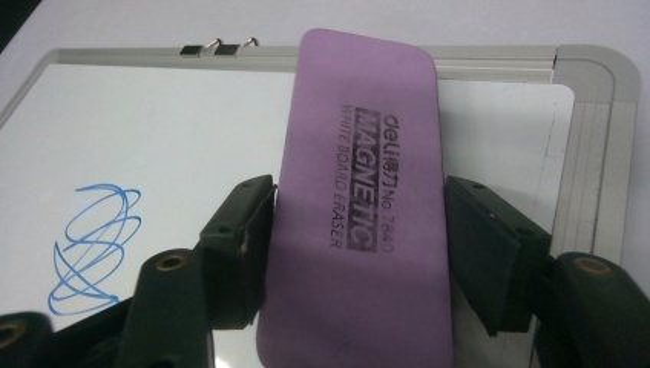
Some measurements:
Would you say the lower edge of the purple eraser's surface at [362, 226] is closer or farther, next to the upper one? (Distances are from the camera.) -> closer
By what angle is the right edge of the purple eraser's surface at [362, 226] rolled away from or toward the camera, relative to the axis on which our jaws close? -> away from the camera by 3 degrees
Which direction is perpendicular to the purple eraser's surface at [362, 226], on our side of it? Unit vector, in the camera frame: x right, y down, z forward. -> [0.06, -0.36, -0.93]
